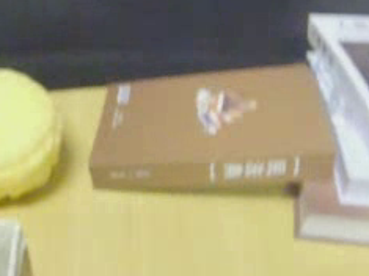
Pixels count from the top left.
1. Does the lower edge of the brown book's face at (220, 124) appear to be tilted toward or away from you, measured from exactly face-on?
Toward.
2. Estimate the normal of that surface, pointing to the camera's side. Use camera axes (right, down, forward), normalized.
x=-0.09, y=-0.76, z=-0.64
